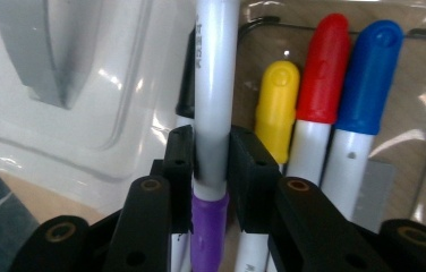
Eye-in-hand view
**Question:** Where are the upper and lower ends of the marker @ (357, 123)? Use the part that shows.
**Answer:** (385, 20) and (333, 214)

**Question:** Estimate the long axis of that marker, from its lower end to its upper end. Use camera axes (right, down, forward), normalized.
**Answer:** x=0.17, y=-0.98, z=-0.14

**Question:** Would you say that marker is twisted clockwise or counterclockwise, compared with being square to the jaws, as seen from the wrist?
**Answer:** Clockwise.

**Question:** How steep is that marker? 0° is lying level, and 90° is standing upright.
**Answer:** 1°.

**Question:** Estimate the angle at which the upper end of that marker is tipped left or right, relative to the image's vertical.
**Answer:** 15° right.

